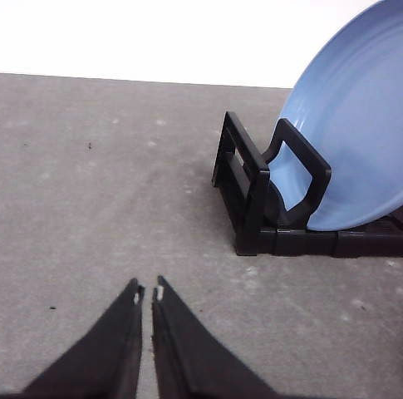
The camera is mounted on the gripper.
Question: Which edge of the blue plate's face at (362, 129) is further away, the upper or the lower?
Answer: upper

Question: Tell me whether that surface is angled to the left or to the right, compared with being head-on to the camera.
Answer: left

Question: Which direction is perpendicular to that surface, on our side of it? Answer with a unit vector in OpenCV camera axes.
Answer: [-0.86, -0.32, -0.39]

